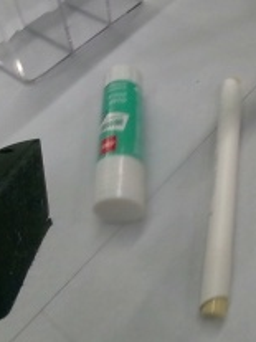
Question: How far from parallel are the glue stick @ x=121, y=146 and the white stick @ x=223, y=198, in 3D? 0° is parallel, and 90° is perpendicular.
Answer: 11 degrees

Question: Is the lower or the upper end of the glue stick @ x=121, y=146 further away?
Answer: upper

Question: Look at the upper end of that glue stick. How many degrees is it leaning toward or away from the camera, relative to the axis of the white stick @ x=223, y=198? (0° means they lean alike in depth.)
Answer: 1 degree away

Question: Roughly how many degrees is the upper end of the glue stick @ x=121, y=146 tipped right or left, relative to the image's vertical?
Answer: 1 degree right

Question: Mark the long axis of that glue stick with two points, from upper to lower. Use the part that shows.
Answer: x=123, y=65 and x=119, y=222

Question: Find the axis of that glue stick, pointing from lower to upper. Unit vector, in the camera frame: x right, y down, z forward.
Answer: x=0.01, y=-0.83, z=0.56

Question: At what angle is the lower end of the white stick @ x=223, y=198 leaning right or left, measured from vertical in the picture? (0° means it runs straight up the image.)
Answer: 4 degrees left

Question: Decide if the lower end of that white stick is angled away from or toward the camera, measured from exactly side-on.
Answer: toward

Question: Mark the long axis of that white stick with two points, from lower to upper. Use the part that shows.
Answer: x=213, y=317 and x=232, y=78

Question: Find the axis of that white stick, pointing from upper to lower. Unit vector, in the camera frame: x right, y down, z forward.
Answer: x=-0.20, y=0.81, z=-0.56

